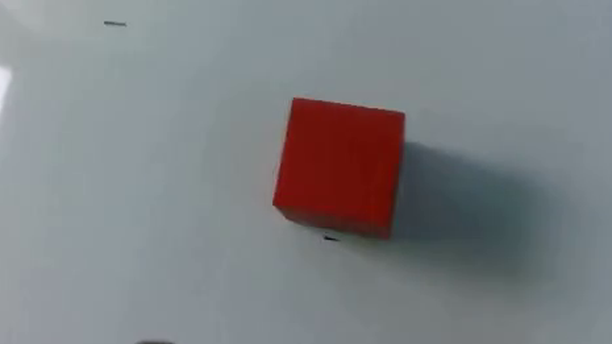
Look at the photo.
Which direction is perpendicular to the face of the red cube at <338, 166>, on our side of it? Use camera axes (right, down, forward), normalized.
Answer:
x=-0.13, y=-0.22, z=-0.97
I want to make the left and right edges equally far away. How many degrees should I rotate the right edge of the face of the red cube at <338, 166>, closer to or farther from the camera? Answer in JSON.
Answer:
{"turn": "farther", "degrees": 5}
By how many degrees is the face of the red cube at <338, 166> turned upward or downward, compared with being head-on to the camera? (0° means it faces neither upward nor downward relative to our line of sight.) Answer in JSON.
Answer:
{"direction": "up", "degrees": 13}
